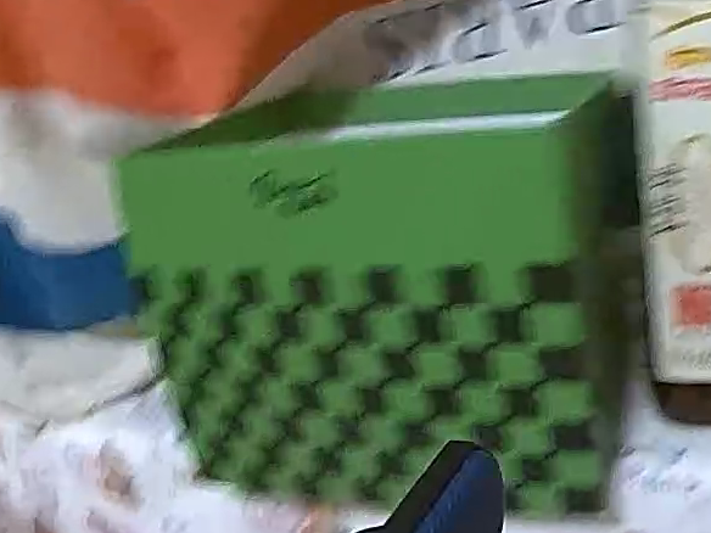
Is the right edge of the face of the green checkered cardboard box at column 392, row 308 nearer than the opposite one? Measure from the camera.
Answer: yes
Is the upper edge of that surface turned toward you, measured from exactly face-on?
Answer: yes
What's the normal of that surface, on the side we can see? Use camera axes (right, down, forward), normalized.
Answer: [-0.42, 0.36, -0.83]
